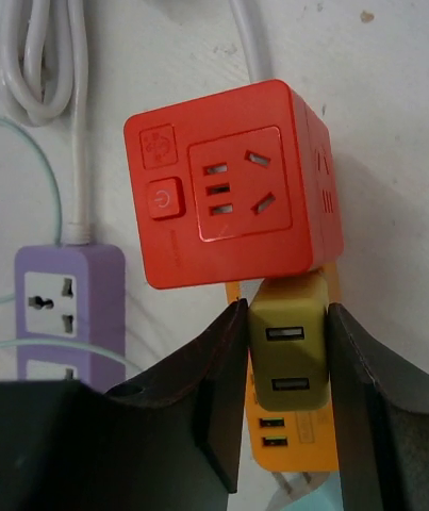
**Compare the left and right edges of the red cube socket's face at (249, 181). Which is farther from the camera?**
Left.

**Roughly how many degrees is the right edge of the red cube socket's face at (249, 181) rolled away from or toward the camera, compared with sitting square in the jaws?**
Toward by 11 deg.

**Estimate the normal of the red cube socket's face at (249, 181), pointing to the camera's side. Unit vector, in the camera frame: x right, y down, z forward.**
(-0.38, 0.04, -0.93)

